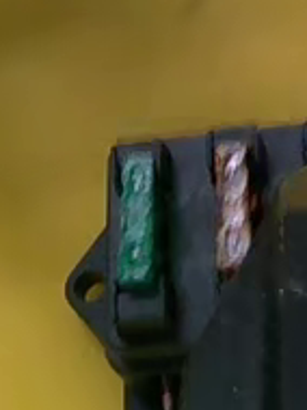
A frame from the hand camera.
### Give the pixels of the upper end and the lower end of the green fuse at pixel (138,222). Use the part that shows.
(139,152) and (138,294)

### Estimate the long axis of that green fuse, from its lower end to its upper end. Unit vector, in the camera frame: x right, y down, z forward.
x=-0.01, y=-0.88, z=0.47

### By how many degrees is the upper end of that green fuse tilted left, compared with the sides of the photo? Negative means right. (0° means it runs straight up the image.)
0

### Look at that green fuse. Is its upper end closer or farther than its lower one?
farther

